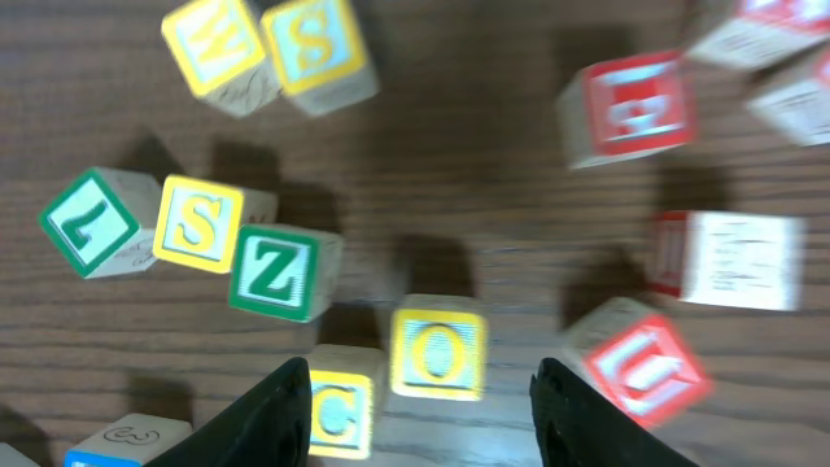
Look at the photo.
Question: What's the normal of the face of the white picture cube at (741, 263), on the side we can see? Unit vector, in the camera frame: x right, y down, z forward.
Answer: x=-0.10, y=0.03, z=-0.99

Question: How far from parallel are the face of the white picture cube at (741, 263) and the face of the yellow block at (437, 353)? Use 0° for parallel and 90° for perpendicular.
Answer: 1 degree

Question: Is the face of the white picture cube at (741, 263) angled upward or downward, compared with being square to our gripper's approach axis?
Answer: Upward

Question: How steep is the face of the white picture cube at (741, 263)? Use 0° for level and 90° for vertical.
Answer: 1 degree

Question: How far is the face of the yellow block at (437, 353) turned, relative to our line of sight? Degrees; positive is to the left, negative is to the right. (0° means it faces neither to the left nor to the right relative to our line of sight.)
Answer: 2

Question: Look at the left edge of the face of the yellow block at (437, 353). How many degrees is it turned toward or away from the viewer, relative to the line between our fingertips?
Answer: Away from the viewer by 4 degrees

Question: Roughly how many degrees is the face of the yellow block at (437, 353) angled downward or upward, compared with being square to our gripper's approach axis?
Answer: Upward by 24 degrees

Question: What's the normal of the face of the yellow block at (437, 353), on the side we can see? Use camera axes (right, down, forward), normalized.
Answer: x=-0.08, y=0.04, z=-1.00

